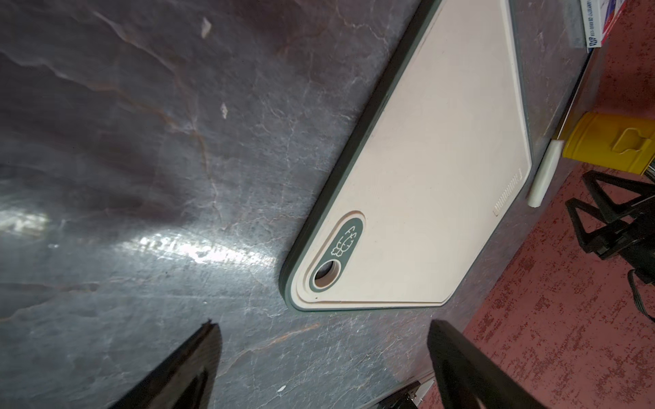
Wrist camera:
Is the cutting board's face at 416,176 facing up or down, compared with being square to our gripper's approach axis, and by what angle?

Down by 3°

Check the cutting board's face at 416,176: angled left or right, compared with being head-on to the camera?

Right

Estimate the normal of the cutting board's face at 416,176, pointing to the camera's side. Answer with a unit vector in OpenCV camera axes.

x=0.57, y=0.42, z=-0.71

